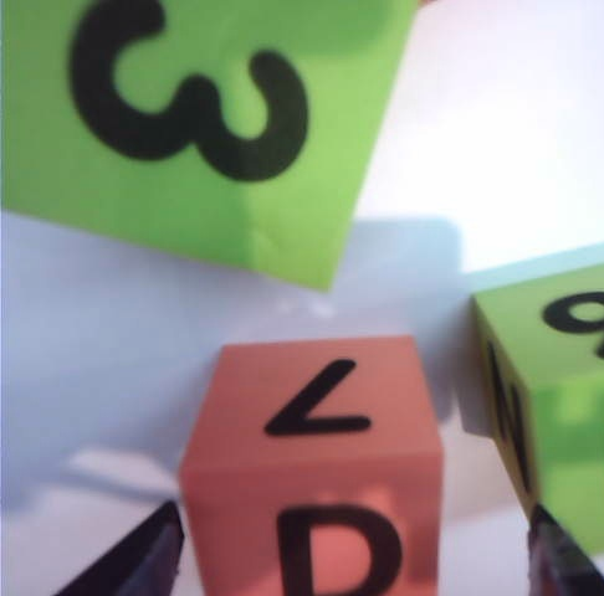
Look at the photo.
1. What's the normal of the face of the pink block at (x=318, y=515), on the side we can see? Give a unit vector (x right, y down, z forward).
x=-0.06, y=0.37, z=-0.93
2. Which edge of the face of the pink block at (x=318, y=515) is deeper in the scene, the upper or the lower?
lower
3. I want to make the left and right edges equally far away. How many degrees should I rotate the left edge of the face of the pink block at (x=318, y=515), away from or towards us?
turn it towards us by 1 deg
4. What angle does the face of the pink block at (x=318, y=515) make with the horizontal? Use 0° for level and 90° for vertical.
3 deg
